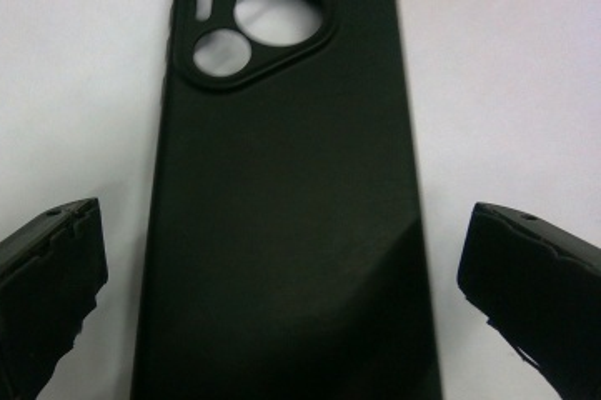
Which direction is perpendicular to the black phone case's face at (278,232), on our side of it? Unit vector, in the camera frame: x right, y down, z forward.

x=0.19, y=-0.26, z=-0.95

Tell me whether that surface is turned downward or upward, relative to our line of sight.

Up.

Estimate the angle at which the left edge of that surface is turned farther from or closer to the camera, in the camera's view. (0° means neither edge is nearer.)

8° closer.

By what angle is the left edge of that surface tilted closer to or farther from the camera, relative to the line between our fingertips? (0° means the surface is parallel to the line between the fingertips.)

3° closer.

